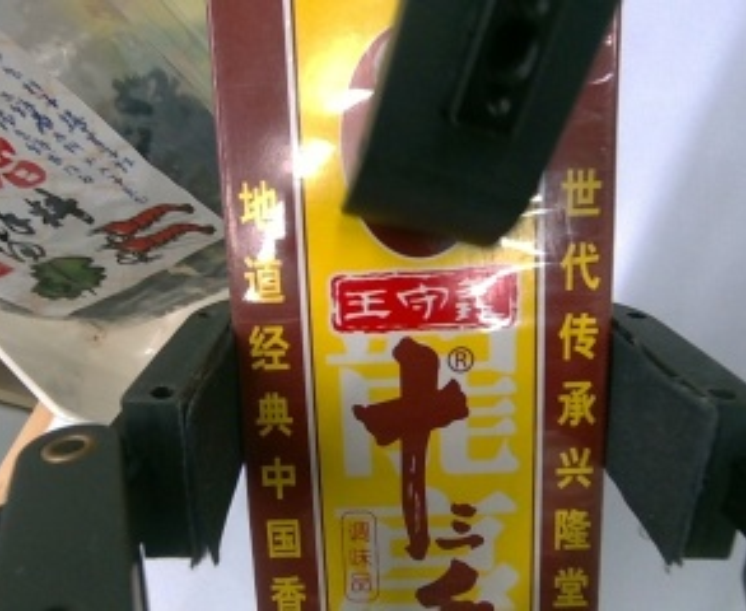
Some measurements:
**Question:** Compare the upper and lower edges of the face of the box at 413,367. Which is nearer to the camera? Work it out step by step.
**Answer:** Normal (right, down, forward): (0.00, 0.17, -0.99)
Result: the upper edge

